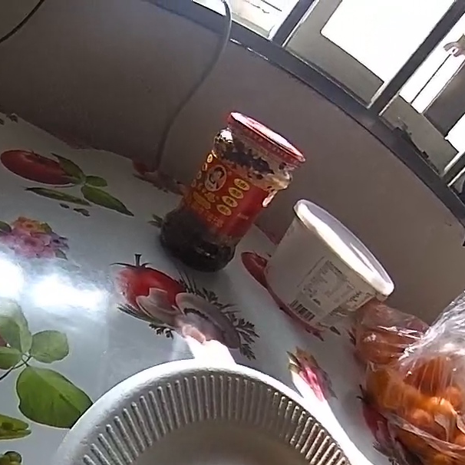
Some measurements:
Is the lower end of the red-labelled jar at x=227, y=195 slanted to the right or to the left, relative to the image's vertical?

To the left

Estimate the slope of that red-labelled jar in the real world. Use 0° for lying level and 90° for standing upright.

89 degrees

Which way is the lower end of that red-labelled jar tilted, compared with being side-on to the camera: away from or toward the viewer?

Away from the viewer

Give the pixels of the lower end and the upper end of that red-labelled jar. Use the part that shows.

x=179, y=260 and x=274, y=131

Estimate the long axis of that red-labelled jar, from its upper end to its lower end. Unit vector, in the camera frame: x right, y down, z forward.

[-0.57, 0.75, 0.33]

